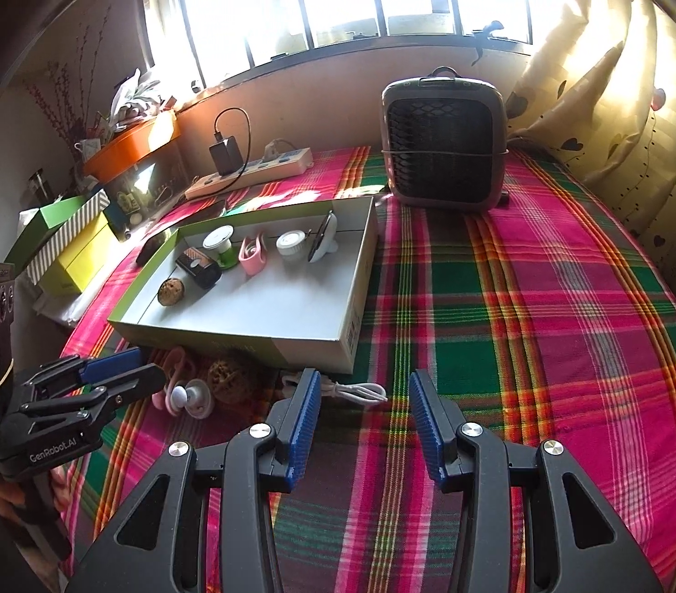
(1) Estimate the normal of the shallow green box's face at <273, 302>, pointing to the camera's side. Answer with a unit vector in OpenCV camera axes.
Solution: x=-0.22, y=-0.67, z=-0.71
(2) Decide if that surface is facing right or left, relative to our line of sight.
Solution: left
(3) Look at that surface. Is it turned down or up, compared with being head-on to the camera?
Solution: up
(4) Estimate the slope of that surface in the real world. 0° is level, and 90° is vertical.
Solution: 2°
